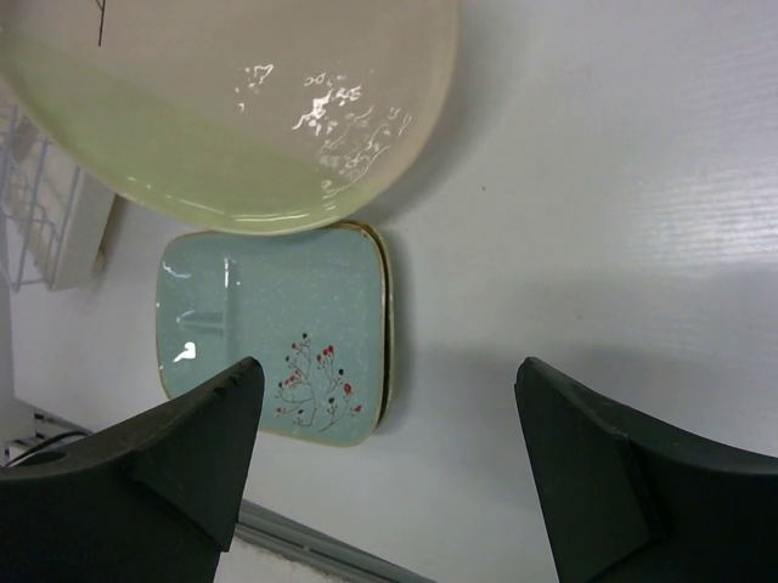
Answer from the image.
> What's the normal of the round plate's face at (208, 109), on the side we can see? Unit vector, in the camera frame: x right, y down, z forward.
[-0.06, 0.43, -0.90]
